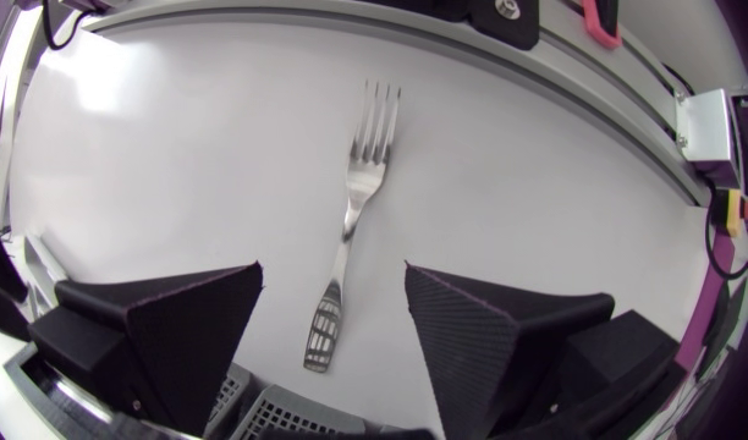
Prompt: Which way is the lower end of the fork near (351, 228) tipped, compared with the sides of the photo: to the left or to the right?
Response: to the left

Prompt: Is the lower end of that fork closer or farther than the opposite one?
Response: farther

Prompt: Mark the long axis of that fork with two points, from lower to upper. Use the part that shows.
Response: (313, 371) and (386, 83)

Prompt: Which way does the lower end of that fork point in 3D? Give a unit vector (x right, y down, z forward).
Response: [-0.25, 0.96, 0.14]

